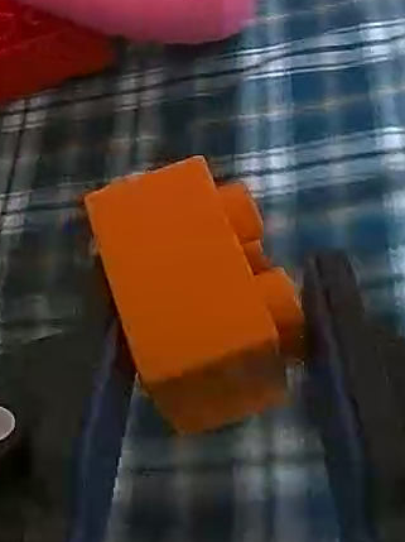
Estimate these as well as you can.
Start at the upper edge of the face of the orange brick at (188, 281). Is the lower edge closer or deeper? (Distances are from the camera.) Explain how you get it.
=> Normal (right, down, forward): x=-0.09, y=-0.46, z=-0.89
Result: closer
